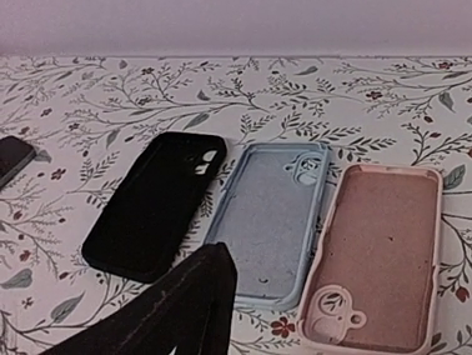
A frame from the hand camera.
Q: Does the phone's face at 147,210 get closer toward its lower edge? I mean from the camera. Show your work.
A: Normal (right, down, forward): (-0.25, -0.73, -0.64)
Result: yes
